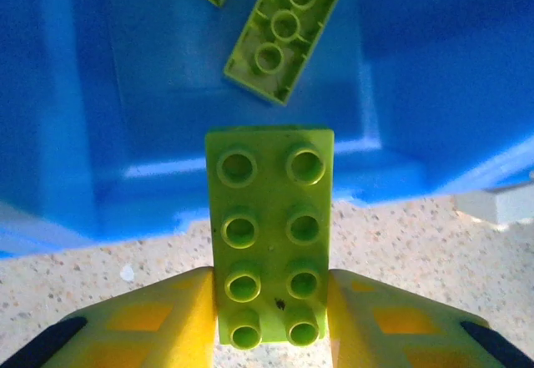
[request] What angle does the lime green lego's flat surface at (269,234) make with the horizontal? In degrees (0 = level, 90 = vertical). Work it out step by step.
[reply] Normal (right, down, forward): [0.04, 0.28, -0.96]
Up: [0.17, 0.24, -0.96]
Result: 8°
